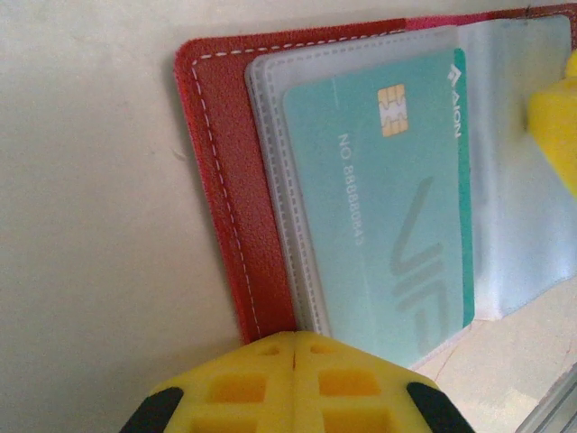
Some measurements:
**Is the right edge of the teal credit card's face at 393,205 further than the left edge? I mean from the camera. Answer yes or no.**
Yes

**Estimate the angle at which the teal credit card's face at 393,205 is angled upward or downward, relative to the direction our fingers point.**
Up by 13°

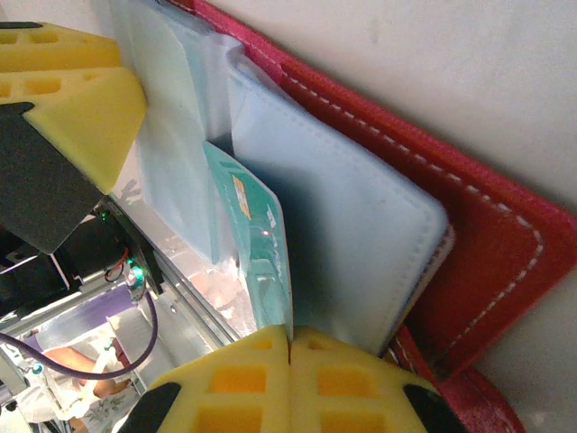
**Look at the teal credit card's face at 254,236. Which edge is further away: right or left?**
Left

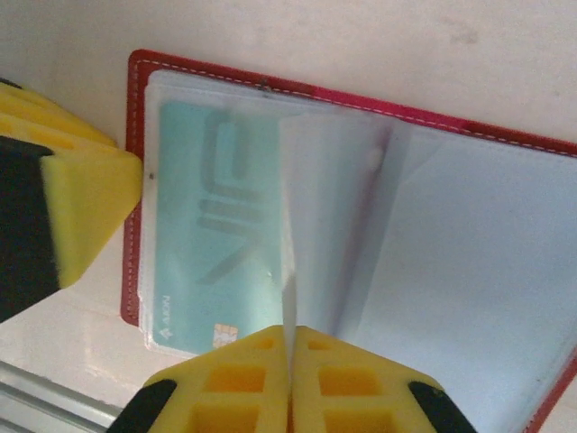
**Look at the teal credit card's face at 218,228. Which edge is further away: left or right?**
Left

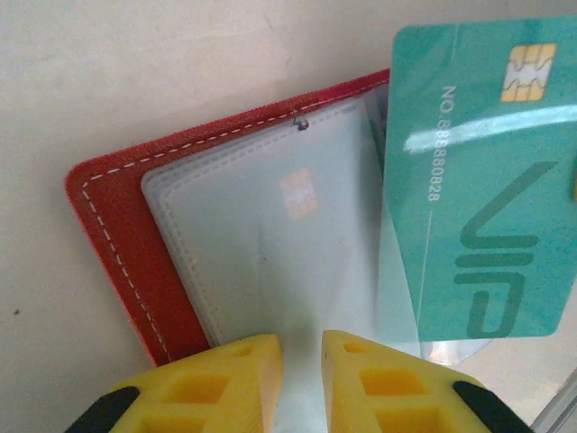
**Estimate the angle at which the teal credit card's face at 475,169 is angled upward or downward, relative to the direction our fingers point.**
Down by 4°

